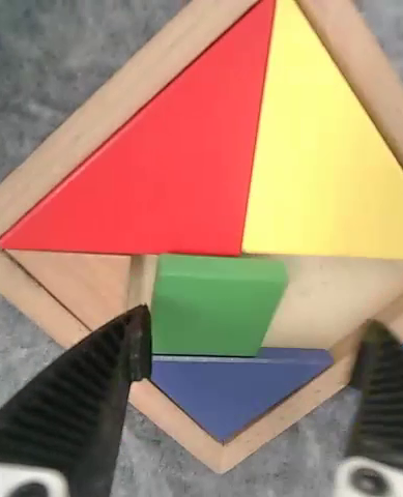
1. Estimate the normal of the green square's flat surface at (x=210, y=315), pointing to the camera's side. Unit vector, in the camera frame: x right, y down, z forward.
x=0.09, y=0.63, z=-0.77
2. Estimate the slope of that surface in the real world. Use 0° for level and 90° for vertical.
21 deg
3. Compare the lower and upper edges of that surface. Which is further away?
lower
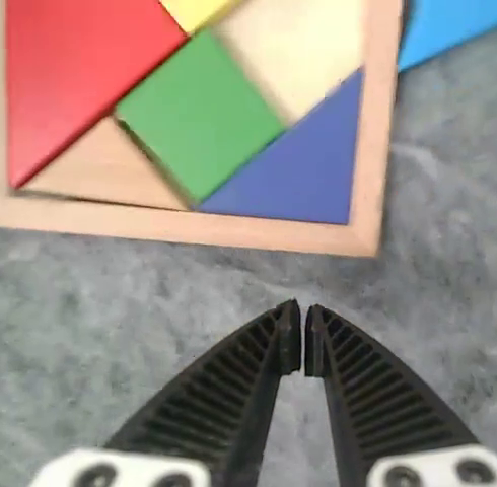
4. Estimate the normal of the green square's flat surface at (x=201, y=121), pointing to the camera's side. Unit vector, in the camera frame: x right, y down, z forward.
x=-0.13, y=0.14, z=-0.98
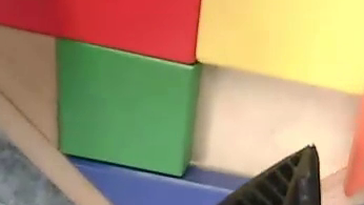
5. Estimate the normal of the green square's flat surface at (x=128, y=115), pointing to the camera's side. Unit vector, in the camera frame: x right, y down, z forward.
x=-0.30, y=0.43, z=-0.85
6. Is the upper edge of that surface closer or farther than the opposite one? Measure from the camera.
closer
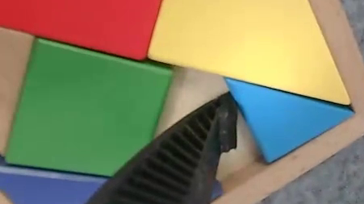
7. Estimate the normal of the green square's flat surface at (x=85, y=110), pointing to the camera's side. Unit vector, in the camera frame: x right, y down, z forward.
x=0.04, y=0.34, z=-0.94
